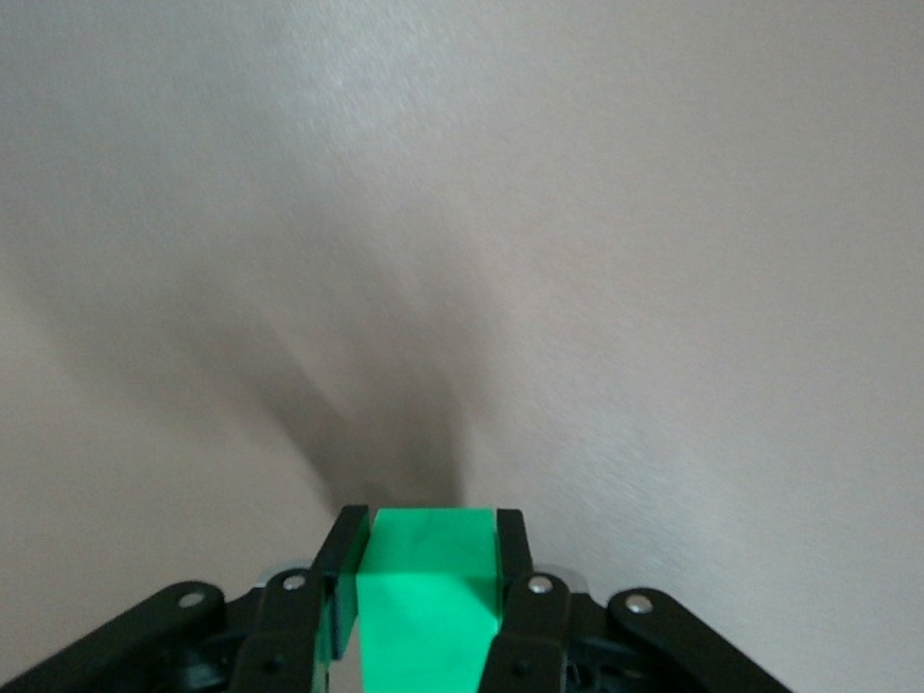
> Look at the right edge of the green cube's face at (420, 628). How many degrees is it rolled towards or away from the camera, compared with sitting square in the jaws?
1 deg towards the camera
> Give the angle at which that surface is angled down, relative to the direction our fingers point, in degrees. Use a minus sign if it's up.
4
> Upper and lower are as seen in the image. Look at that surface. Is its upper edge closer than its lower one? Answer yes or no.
Yes
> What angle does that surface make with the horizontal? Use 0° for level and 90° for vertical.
3 deg
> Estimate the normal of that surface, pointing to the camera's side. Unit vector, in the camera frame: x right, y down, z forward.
[-0.02, 0.15, -0.99]
